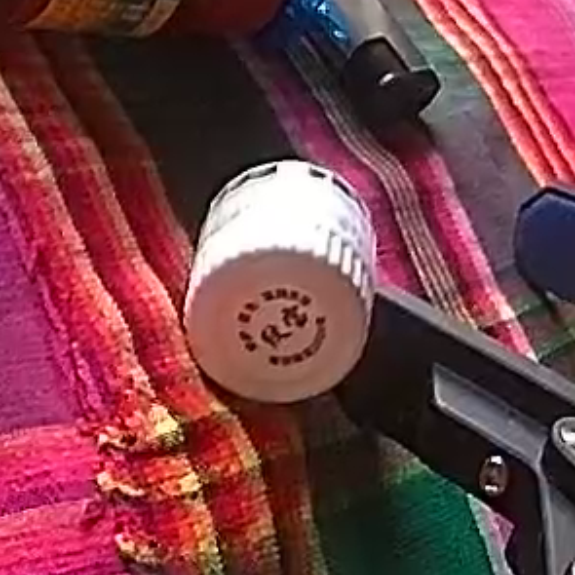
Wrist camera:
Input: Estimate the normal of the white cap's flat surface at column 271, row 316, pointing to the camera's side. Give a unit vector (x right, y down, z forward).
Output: [-0.03, 0.63, -0.77]
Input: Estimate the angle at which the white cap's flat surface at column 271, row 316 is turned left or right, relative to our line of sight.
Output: 4 deg left
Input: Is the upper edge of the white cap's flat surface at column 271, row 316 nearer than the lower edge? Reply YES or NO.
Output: YES
